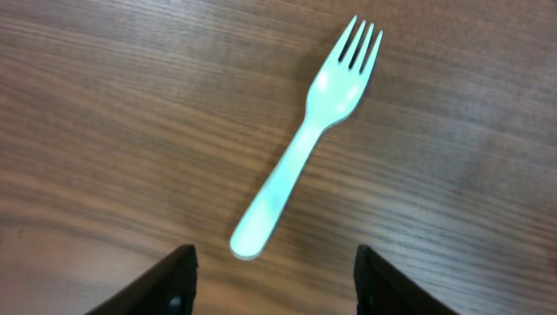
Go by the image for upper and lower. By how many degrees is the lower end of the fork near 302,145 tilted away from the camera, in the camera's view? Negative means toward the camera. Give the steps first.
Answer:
Ends: lower 237,257; upper 373,24
Axis, upper to lower (right, down, forward): x=-0.45, y=0.81, z=0.38
Result: 22
